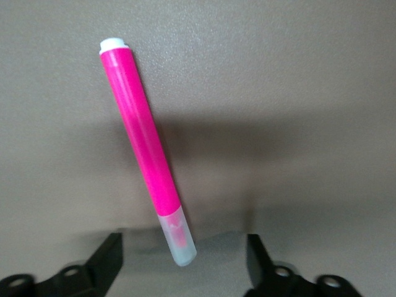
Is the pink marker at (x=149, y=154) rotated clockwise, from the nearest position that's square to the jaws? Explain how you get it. Ends: lower (x=187, y=264); upper (x=110, y=38)
Axis, upper to lower (right, down, forward): [0.26, 0.93, 0.25]
Fingers: [0.01, -0.08, 1.00]
Result: nope
